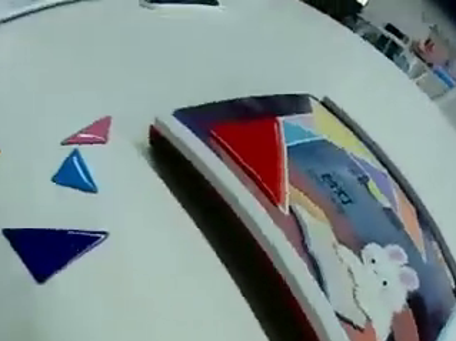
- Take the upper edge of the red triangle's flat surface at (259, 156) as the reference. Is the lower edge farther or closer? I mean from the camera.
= closer
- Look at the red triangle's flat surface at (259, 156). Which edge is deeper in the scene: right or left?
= the right edge
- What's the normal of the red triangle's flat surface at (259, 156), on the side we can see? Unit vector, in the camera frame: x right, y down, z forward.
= (0.27, -0.69, -0.67)
